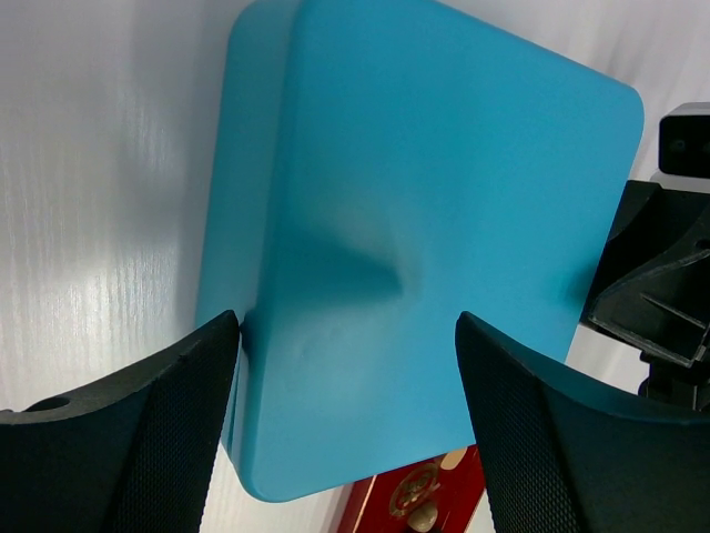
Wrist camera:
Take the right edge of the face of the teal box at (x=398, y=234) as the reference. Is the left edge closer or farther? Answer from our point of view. Closer.
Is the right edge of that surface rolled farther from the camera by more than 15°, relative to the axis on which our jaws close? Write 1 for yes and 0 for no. 1
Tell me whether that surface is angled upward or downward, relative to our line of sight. Down.
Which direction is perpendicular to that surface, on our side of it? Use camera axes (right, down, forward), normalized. [0.49, 0.33, -0.81]
